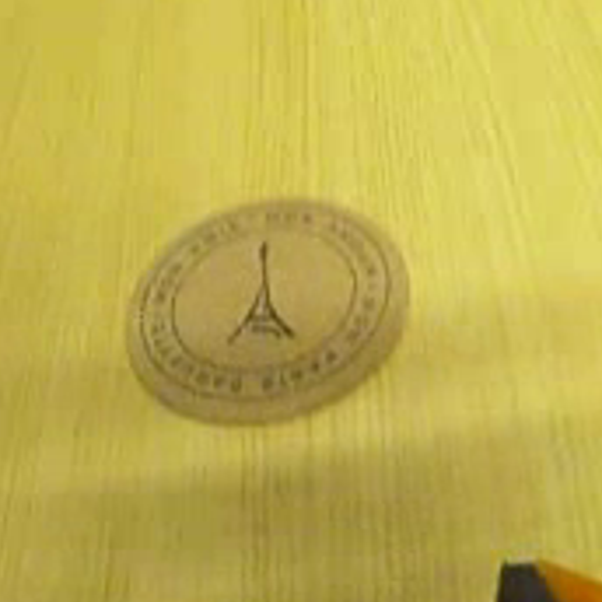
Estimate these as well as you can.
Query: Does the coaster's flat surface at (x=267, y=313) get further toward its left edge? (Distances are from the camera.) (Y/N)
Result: Y
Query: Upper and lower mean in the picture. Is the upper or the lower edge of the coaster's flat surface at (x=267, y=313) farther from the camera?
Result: The upper edge
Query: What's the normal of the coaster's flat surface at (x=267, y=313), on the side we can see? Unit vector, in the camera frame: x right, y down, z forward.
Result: x=-0.25, y=-0.57, z=-0.78
